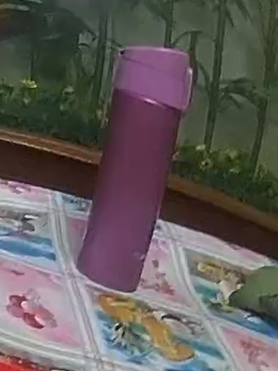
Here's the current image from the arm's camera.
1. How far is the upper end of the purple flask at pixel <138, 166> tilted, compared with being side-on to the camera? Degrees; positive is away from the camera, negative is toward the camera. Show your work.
Ends: upper <159, 43>; lower <105, 288>
Axis, lower to upper (right, down, forward): (0.30, -0.94, -0.15)
Result: -7
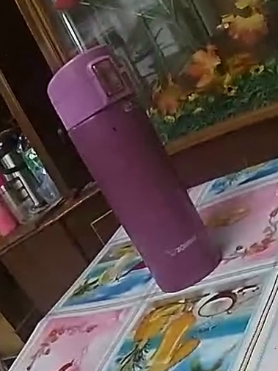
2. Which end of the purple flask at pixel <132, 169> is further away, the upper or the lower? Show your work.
Ends: upper <73, 58>; lower <196, 282>
Axis, lower to upper (right, down, forward): (-0.48, -0.85, -0.21)
Result: Lower.
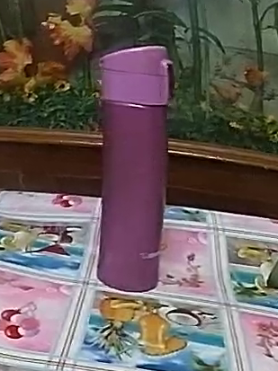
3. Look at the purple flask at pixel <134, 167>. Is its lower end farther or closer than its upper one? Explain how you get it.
Ends: lower <127, 291>; upper <131, 43>
Axis, upper to lower (right, down, forward): (-0.07, 0.97, 0.25)
Result: Farther.
